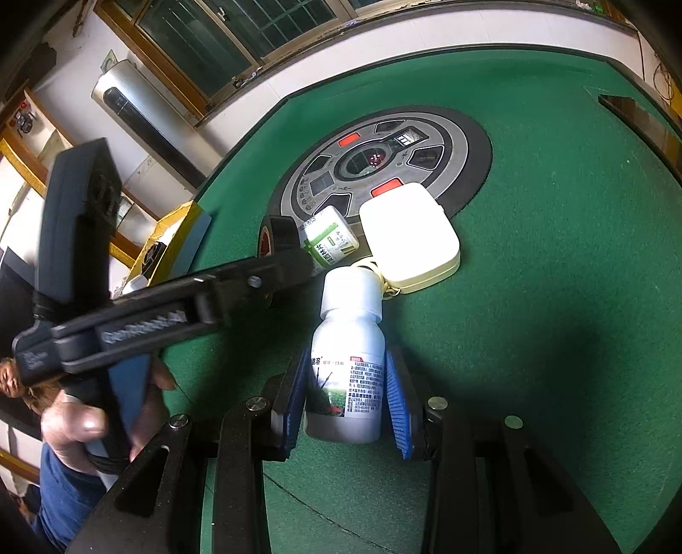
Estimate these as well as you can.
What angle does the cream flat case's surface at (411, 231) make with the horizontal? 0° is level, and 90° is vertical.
4°

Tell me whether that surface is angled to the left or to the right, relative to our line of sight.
left

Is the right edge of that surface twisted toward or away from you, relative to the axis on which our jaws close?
toward

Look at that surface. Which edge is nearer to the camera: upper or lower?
lower

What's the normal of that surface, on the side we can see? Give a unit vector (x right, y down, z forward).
(-0.43, -0.46, -0.78)

